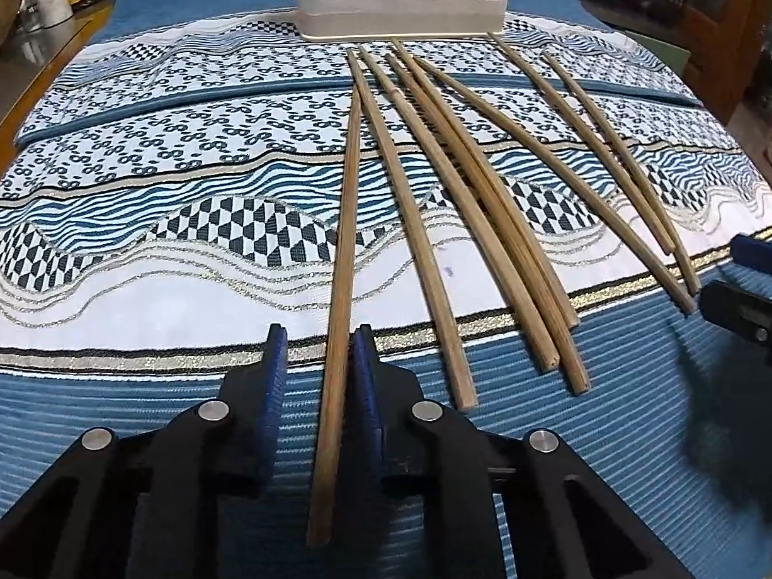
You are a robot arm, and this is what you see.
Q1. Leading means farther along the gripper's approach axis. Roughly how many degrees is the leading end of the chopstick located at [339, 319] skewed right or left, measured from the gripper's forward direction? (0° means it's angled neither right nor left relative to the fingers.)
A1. right by 7 deg

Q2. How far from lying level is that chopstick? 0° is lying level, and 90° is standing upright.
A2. 1 deg

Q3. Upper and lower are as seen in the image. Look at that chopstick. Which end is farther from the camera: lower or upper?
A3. the upper end

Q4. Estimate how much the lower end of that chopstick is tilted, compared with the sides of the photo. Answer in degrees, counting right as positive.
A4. -5

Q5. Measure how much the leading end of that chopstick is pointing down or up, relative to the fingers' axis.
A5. up by 37 deg

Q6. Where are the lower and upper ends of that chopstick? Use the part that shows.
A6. [316, 547] and [357, 87]

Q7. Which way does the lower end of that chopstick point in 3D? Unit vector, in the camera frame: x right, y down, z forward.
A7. [-0.01, 0.86, -0.52]

